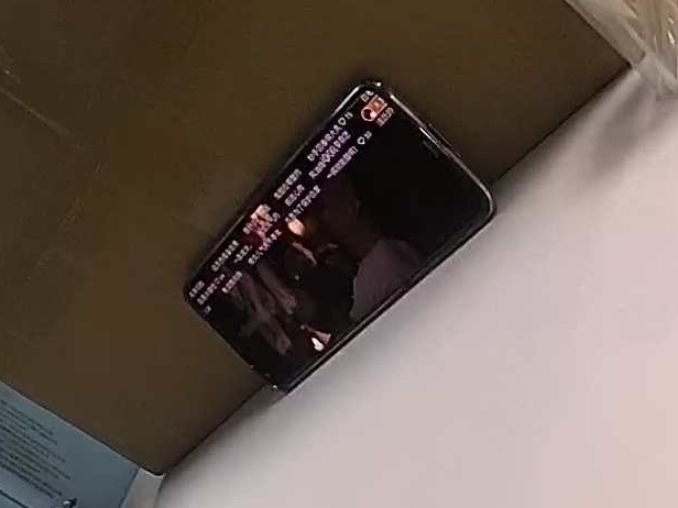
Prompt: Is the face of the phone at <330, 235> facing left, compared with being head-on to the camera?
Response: Yes.

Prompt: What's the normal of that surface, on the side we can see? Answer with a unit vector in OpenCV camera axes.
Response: [-0.41, 0.30, -0.86]

